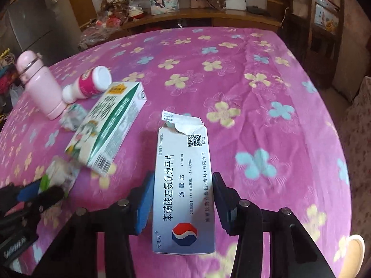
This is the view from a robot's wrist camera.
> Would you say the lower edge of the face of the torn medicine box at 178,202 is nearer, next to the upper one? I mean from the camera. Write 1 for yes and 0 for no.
1
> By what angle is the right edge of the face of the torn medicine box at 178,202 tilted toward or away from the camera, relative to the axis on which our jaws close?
4 degrees toward.
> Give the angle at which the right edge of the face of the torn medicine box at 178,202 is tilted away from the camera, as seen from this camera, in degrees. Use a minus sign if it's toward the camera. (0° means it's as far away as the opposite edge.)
-5
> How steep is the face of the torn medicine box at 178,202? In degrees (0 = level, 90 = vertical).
4 degrees.
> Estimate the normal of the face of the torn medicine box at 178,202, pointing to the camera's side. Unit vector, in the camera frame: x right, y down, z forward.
[-0.05, -0.55, -0.83]
